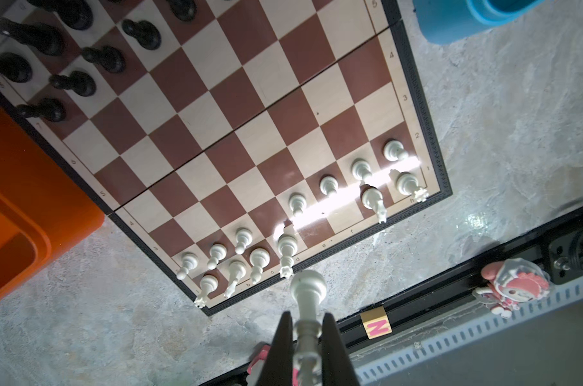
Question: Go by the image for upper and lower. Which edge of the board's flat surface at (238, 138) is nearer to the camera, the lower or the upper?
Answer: upper

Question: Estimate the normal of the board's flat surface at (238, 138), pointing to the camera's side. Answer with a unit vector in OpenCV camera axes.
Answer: x=-0.02, y=0.37, z=-0.93

